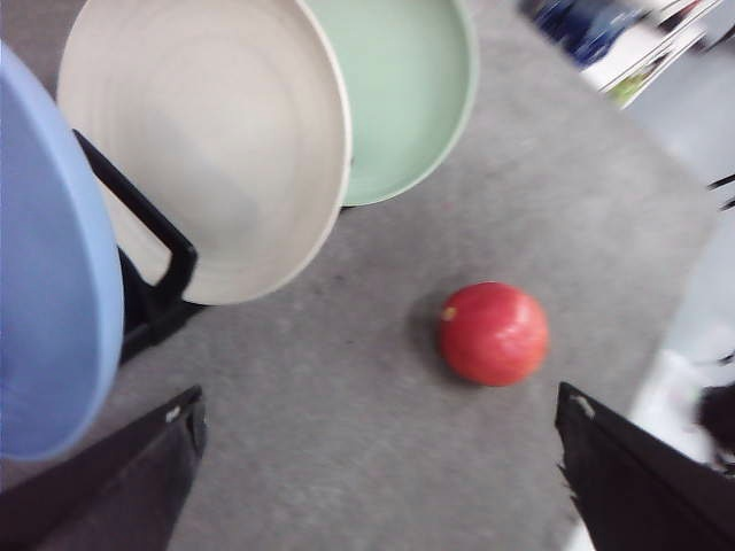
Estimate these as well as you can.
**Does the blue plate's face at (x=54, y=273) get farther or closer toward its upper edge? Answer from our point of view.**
Closer.

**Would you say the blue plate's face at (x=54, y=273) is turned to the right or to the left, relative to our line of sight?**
Left.

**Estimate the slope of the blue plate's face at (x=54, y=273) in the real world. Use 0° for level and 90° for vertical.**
79°.

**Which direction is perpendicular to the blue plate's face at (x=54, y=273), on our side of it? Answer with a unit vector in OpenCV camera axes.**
x=-0.65, y=0.23, z=-0.72

